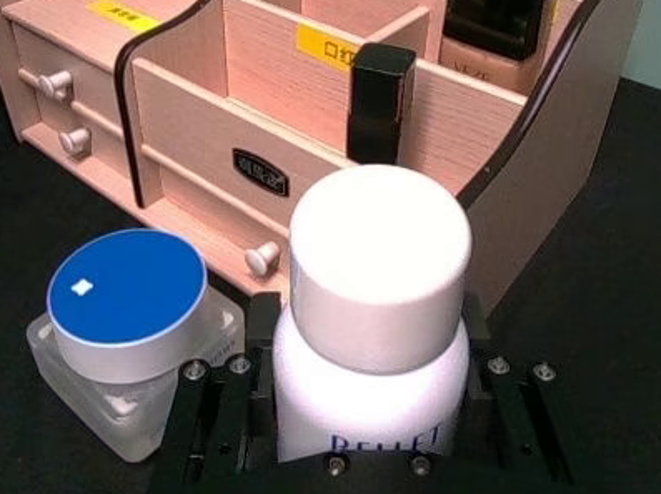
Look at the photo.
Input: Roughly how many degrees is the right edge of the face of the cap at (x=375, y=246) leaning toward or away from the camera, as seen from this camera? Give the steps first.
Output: Normal (right, down, forward): x=0.00, y=-0.66, z=-0.75
Result: Away from the camera by 4 deg
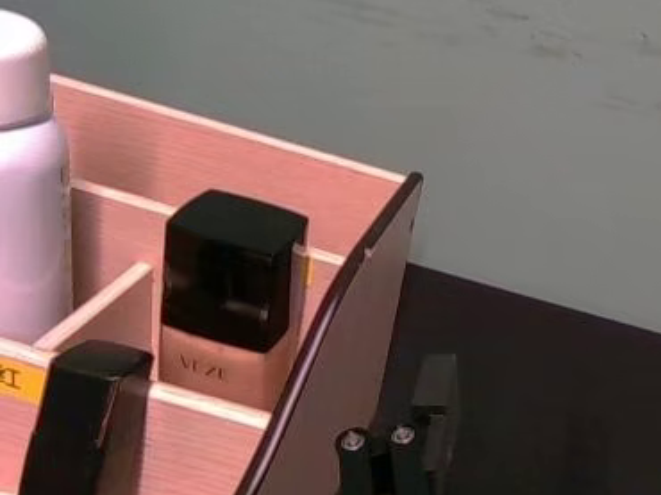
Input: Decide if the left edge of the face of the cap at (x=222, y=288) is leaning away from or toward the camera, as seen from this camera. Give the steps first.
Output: Normal (right, down, forward): x=-0.35, y=0.49, z=-0.80
Result: Away from the camera
